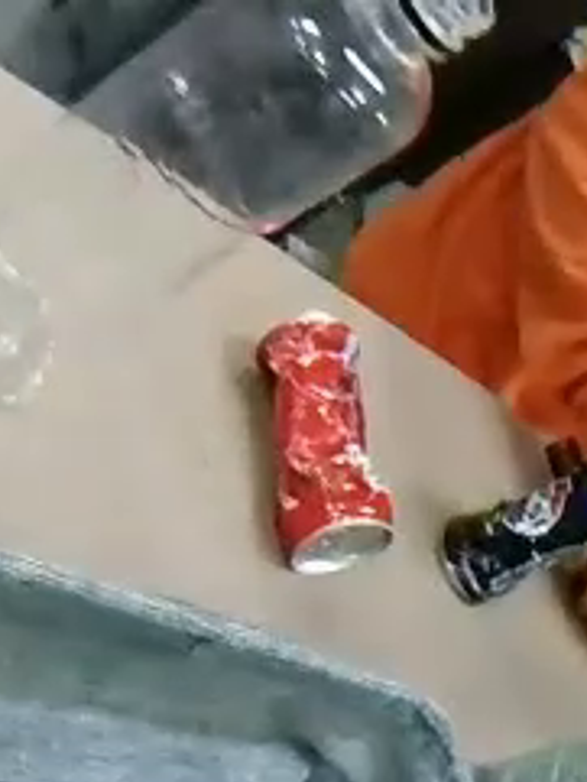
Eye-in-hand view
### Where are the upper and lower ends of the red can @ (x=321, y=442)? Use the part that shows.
(x=302, y=316) and (x=343, y=568)

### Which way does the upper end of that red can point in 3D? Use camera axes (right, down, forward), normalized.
[-0.15, -0.86, 0.49]

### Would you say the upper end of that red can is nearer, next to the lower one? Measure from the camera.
Nope

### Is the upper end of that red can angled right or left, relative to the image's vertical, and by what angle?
Left by 9°

